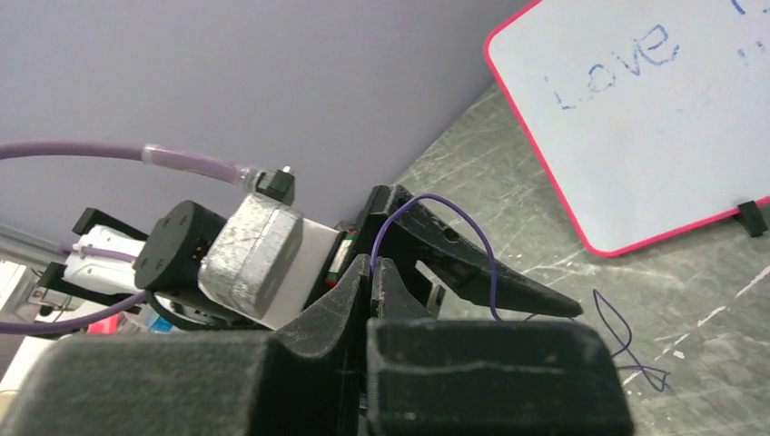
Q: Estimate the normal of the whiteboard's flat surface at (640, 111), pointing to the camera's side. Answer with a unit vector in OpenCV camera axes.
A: [-0.50, 0.20, -0.84]
